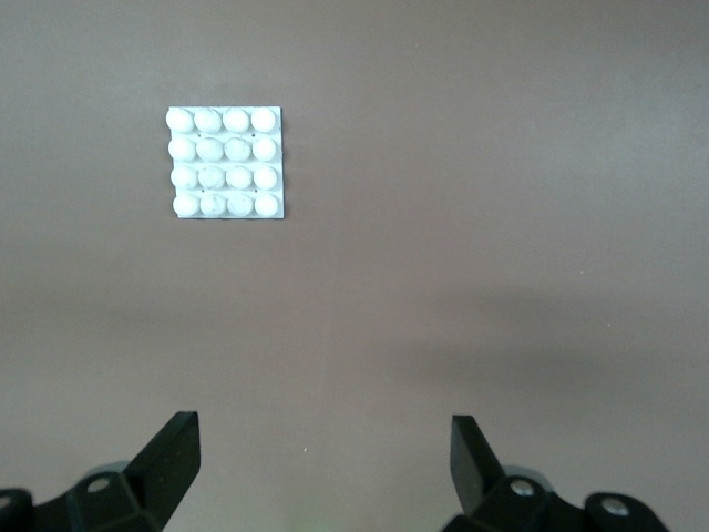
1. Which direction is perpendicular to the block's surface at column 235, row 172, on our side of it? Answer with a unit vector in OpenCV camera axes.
x=-0.04, y=0.24, z=-0.97
